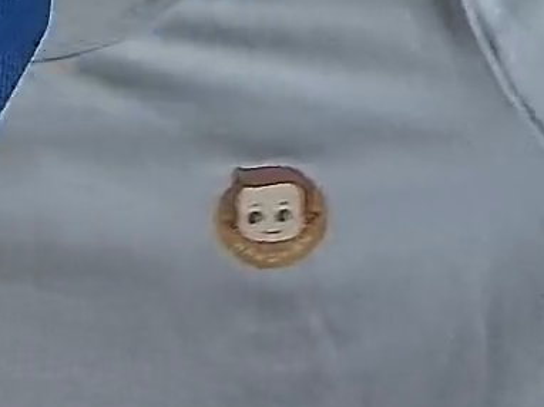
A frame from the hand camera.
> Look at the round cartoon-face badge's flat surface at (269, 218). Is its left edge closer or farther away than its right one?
farther away
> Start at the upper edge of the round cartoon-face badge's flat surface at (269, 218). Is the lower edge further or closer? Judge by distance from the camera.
closer
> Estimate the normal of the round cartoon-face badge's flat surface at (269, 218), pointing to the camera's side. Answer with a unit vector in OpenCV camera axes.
(-0.14, -0.19, -0.97)
